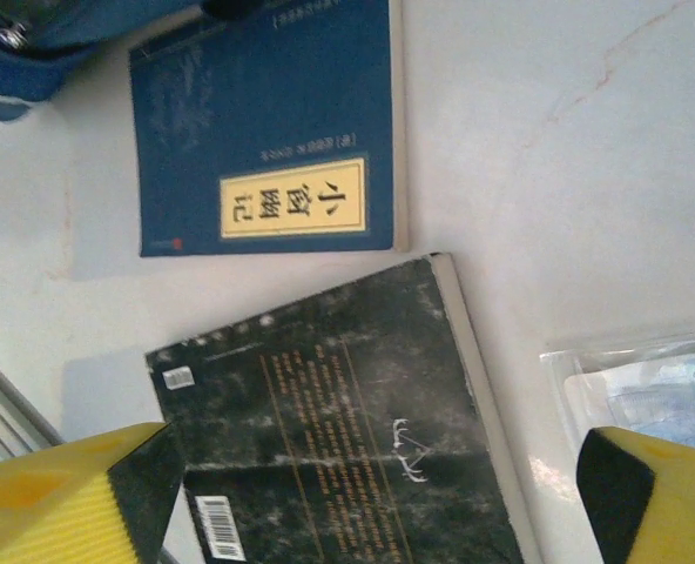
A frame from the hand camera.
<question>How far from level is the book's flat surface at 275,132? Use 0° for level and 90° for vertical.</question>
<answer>1 degree</answer>
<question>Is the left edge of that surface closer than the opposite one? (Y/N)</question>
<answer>N</answer>
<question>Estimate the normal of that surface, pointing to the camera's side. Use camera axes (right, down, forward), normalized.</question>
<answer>[-0.59, 0.08, -0.80]</answer>
